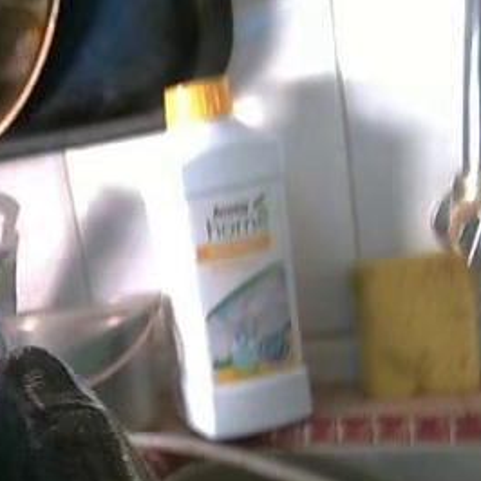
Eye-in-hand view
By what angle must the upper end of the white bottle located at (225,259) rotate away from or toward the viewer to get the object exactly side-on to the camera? Turn it 9 degrees away from the viewer
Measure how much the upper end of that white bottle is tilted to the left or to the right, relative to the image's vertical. 9 degrees left
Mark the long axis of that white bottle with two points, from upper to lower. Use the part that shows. (197,80) and (252,436)
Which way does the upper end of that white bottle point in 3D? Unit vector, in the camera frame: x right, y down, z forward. (-0.16, -0.98, -0.13)
